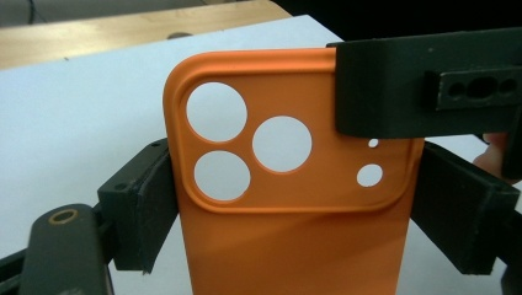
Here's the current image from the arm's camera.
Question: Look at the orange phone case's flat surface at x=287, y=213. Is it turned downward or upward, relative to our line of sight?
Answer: Downward.

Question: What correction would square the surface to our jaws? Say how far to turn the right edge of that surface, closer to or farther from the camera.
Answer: Turn it 2 degrees farther from the camera.

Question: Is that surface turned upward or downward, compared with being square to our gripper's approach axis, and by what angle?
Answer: 4 degrees downward.

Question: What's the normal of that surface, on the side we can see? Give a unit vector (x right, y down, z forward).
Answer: x=-0.04, y=0.37, z=-0.93

